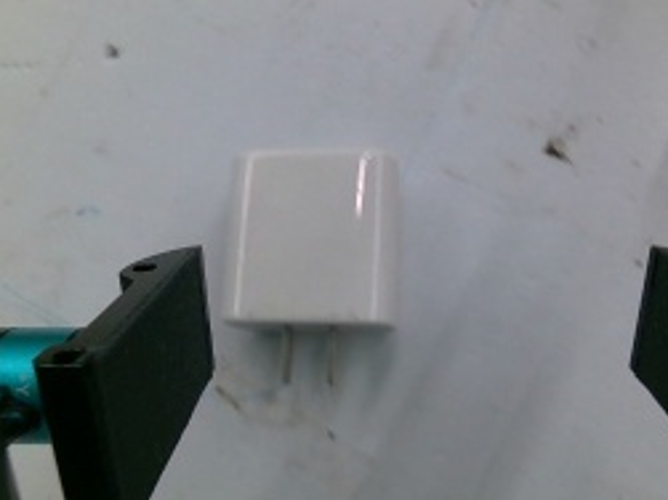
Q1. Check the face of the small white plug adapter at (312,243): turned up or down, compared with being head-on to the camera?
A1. up

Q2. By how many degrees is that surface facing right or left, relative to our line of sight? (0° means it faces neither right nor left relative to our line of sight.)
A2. left by 9°

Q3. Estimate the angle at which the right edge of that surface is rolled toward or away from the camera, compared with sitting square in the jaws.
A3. toward the camera by 3°

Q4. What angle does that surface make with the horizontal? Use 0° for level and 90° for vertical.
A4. 2°

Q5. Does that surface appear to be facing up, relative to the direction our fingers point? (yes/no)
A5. yes

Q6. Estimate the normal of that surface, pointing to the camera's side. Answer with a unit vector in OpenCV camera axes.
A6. [-0.12, -0.23, -0.97]

